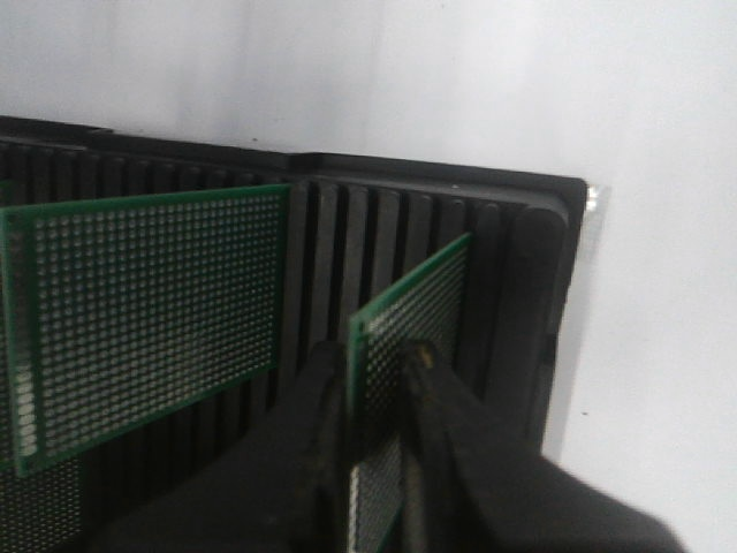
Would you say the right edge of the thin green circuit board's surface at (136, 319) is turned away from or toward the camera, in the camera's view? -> away from the camera
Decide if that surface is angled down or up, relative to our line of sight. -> down
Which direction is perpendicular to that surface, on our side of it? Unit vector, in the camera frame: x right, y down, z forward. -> x=0.80, y=0.25, z=-0.55
